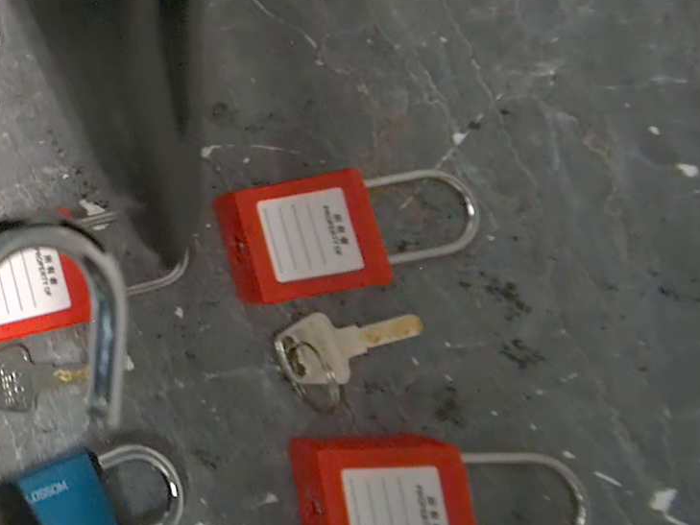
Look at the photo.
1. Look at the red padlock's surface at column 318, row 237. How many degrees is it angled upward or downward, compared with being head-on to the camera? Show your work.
Normal (right, down, forward): x=0.50, y=-0.06, z=-0.87
Result: 5° up
